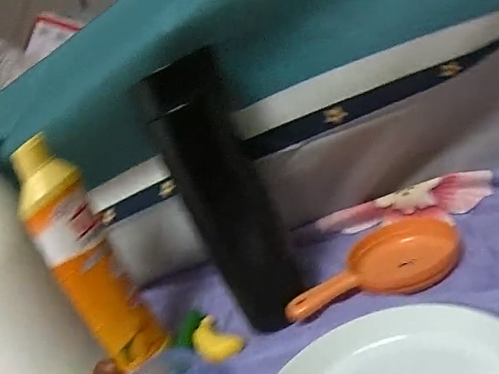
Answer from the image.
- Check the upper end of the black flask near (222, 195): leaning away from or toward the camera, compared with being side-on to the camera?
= toward the camera
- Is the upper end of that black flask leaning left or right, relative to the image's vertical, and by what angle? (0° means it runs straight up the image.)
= 23° left
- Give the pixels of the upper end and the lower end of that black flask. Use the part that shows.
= (172, 61) and (285, 327)
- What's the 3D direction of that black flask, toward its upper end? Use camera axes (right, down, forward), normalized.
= (-0.40, -0.89, -0.23)
